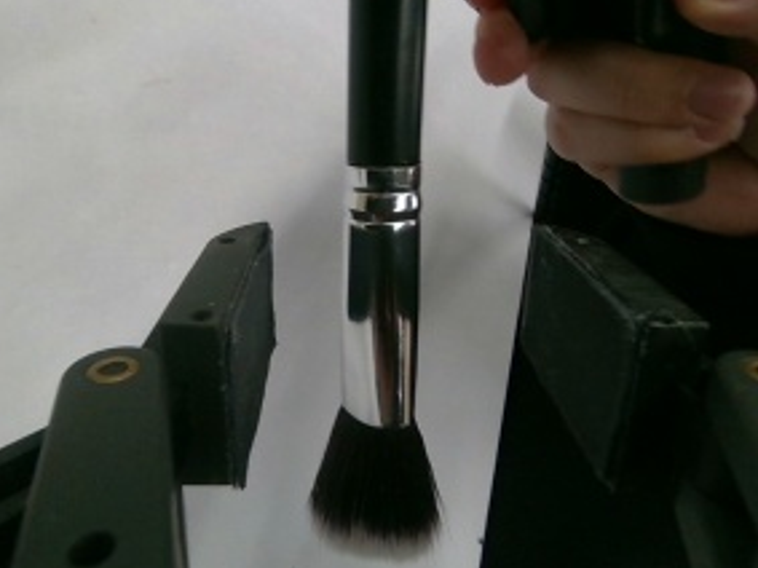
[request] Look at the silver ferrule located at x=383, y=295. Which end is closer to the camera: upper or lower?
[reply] Upper.
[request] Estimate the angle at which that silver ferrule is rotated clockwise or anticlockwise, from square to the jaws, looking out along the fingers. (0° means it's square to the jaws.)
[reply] 0°.
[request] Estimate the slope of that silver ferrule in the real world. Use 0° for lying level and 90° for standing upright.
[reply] 38°.
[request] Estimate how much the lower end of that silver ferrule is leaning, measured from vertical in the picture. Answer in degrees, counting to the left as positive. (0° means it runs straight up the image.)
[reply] 1
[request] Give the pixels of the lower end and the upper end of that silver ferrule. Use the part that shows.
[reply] x=381, y=427 and x=385, y=166
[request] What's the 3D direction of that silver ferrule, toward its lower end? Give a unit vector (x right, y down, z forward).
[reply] (-0.01, 0.96, 0.26)
